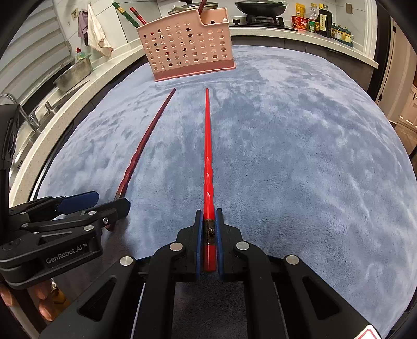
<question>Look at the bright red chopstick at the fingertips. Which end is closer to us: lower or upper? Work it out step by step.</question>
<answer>Ends: lower <209, 271>; upper <207, 88>
Axis, upper to lower (right, down, forward): [0.01, 0.81, -0.58]
Result: Lower.</answer>
